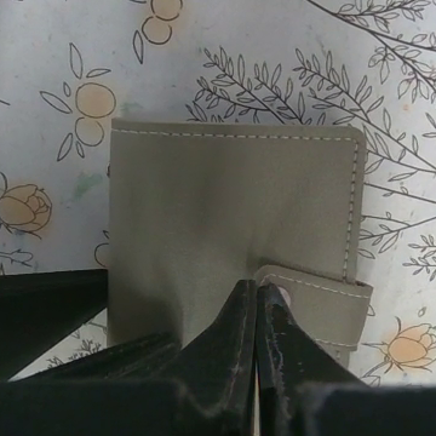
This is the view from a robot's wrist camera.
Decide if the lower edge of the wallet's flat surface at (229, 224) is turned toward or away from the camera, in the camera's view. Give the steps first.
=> Normal (right, down, forward): [-0.15, 0.21, -0.96]
Result: away from the camera
